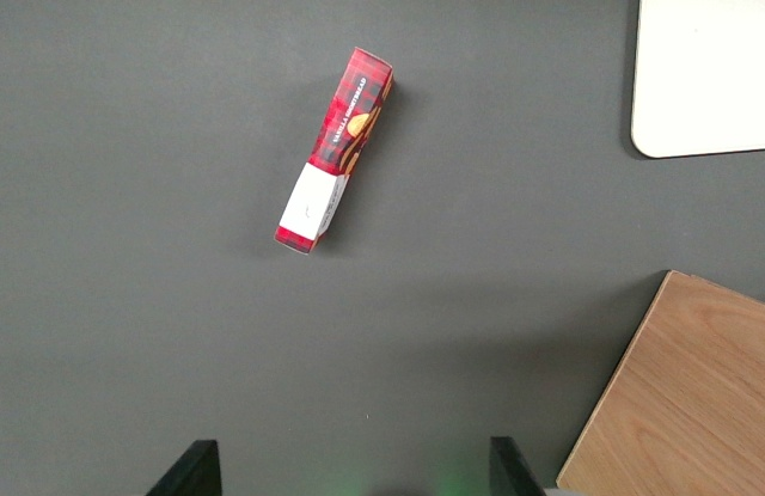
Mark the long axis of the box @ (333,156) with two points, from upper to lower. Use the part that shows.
(376,57) and (293,248)
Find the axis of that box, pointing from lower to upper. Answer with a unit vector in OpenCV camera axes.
x=0.44, y=-0.86, z=-0.27
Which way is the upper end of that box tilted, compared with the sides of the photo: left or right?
Right
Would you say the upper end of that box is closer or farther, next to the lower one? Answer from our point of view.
Closer
